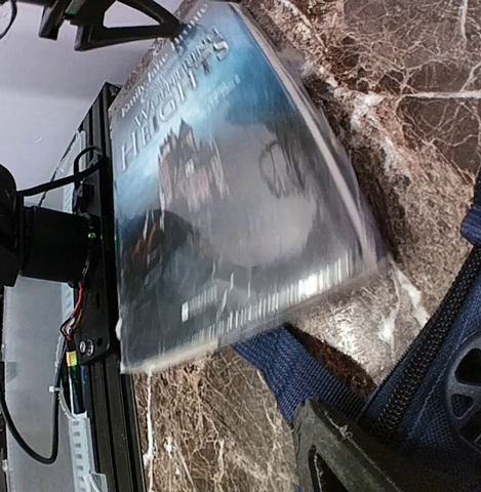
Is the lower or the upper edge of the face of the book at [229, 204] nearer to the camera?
lower
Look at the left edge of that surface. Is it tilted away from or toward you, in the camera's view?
away
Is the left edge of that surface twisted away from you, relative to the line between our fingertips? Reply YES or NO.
YES
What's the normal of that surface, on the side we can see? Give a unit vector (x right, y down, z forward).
(-0.70, -0.18, -0.69)
